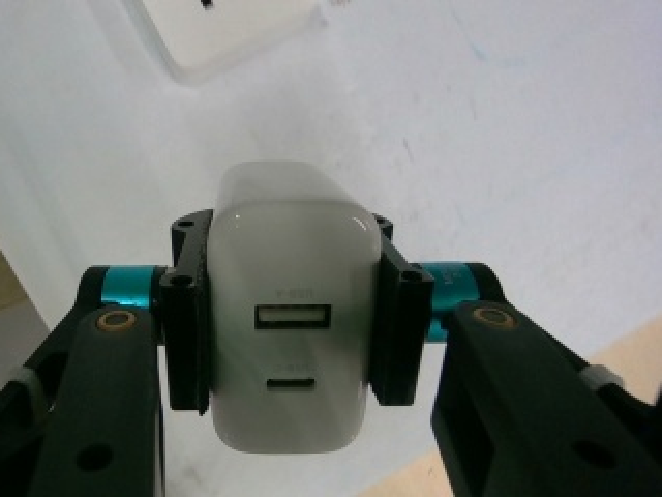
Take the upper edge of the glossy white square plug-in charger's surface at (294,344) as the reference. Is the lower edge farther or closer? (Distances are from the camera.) farther
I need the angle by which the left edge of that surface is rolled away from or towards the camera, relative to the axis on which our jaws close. 1 degree away
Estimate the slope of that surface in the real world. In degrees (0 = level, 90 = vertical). 14 degrees
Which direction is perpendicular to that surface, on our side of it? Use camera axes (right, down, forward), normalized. (0.18, 0.28, -0.94)
